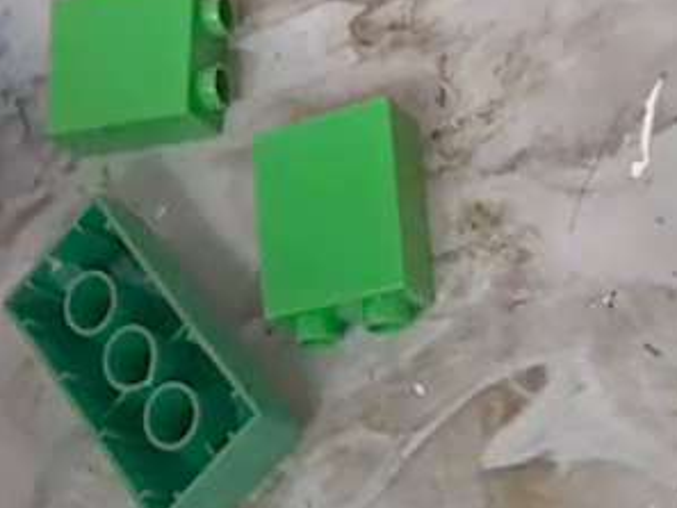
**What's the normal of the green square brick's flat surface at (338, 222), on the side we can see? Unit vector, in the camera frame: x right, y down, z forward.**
[-0.44, -0.25, -0.86]

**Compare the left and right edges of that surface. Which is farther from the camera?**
The left edge

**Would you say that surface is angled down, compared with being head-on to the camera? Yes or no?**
No

